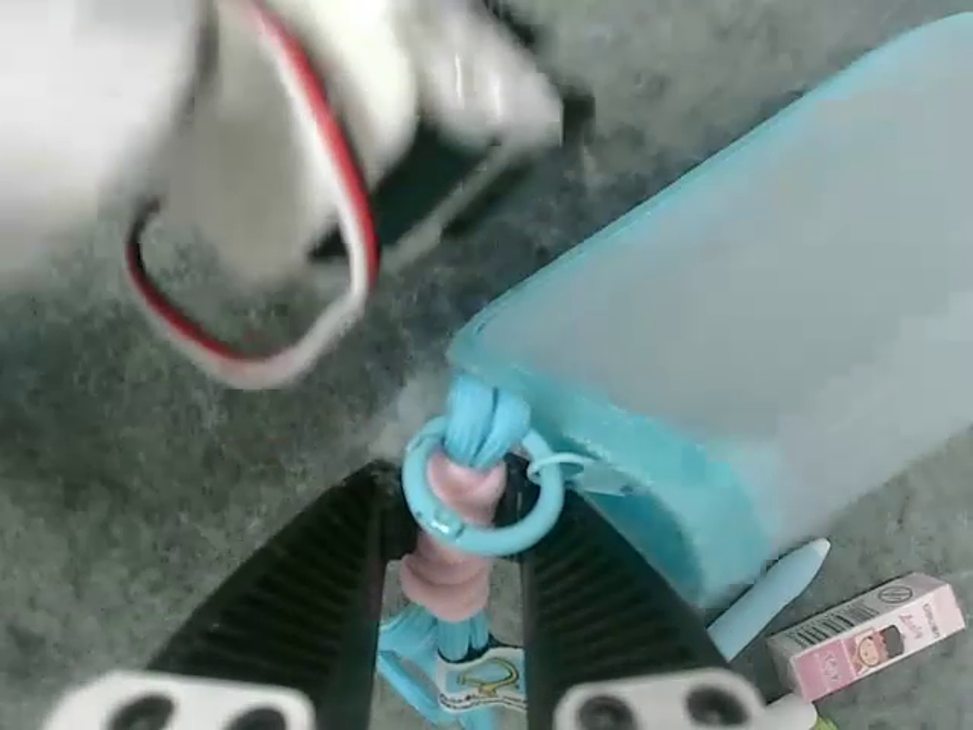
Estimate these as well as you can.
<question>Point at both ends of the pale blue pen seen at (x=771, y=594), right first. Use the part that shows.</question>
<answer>(x=827, y=540) and (x=717, y=648)</answer>
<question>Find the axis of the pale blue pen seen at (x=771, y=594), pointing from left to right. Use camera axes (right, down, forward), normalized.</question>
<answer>x=0.76, y=-0.64, z=0.13</answer>
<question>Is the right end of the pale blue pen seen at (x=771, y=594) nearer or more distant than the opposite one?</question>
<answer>More distant</answer>
